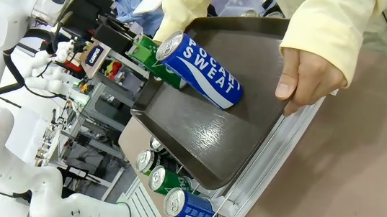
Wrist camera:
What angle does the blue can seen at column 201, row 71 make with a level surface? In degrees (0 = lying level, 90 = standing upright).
83 degrees

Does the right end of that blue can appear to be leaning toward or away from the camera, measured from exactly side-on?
away

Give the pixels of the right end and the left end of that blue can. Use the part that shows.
column 237, row 103 and column 164, row 40

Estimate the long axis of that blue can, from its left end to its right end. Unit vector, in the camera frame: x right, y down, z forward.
x=0.71, y=0.55, z=0.44

